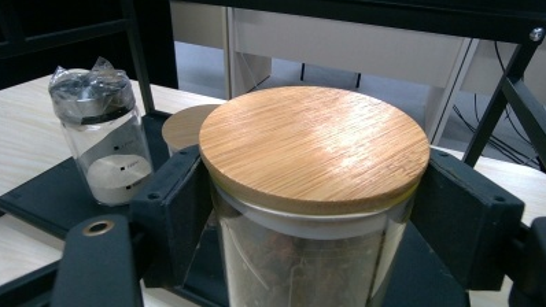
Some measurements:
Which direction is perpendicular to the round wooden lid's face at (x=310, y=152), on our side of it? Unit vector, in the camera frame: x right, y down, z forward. [0.00, -0.78, -0.62]
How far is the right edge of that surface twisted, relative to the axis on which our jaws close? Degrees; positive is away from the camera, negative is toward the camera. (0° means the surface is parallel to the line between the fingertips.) 0
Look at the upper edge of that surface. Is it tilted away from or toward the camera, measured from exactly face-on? away
